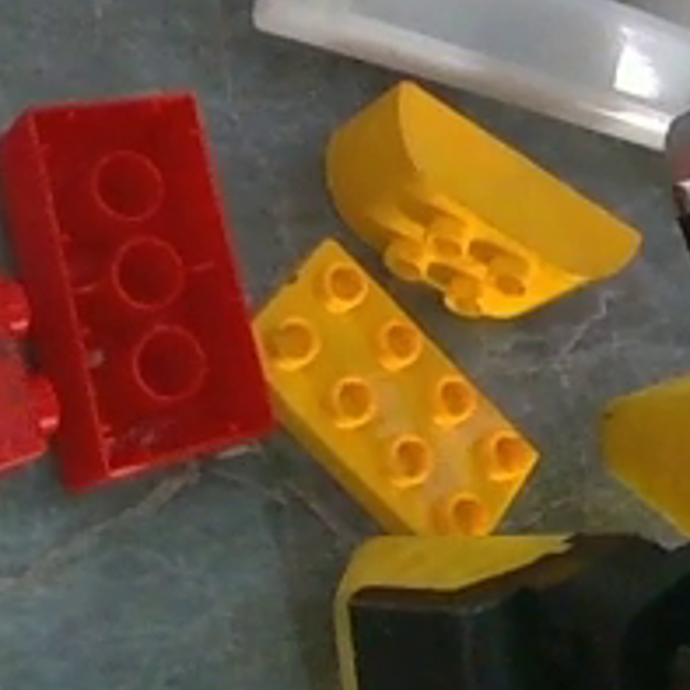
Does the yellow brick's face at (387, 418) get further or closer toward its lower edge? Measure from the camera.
closer
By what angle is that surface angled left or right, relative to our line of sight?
right by 29°
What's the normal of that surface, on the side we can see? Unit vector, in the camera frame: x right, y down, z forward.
(0.45, -0.21, -0.87)
